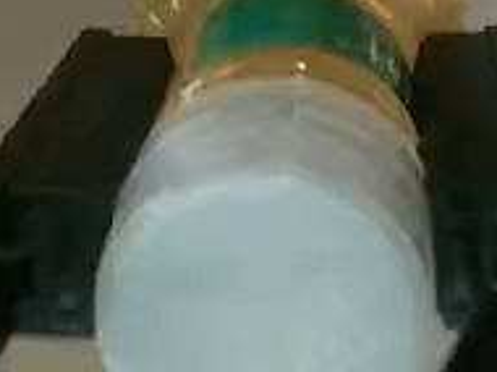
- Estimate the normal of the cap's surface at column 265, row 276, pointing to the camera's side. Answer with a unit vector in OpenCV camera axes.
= x=-0.07, y=0.47, z=-0.88
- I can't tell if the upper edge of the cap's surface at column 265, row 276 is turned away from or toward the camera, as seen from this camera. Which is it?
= Toward the camera.
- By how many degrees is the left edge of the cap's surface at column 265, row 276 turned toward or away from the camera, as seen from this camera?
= 4 degrees away from the camera.
